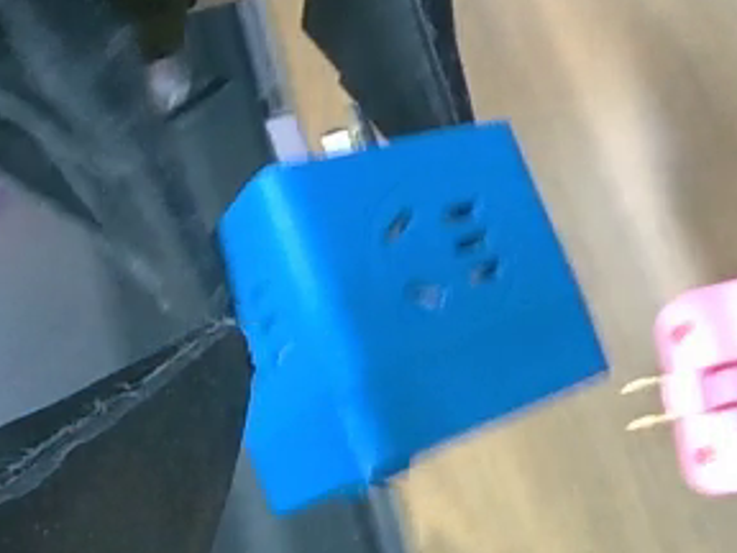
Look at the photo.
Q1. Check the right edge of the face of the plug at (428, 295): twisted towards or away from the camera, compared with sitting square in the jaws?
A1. away

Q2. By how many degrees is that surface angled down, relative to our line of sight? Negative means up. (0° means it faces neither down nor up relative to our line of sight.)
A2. -19

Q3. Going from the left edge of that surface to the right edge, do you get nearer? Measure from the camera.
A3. no

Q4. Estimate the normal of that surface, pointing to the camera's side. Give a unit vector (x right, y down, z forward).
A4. [0.36, -0.32, -0.88]

